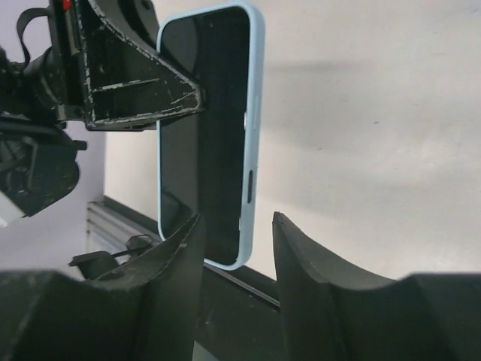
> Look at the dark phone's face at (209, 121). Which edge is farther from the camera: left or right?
the left edge
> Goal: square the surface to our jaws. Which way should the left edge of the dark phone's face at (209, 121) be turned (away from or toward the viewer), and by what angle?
turn it 34 degrees toward the viewer
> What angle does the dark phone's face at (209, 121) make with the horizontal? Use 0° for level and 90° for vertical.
6 degrees
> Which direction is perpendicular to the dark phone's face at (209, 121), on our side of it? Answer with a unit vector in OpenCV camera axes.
(-0.56, 0.11, -0.82)
